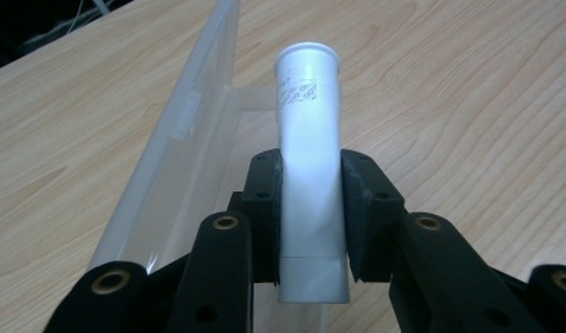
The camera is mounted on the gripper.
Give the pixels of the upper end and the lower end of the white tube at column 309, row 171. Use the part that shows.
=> column 305, row 43 and column 313, row 301
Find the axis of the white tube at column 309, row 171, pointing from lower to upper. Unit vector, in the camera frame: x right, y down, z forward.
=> x=0.00, y=-0.96, z=0.29
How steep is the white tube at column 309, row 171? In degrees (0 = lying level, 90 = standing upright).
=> 17 deg
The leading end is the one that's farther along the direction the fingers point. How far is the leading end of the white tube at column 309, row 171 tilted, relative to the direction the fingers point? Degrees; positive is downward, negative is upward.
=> -56
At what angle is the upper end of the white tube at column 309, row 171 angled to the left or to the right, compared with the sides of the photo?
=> 2 deg to the left
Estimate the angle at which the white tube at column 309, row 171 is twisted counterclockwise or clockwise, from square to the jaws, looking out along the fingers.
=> 0 deg
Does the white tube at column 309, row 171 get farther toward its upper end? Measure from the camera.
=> Yes
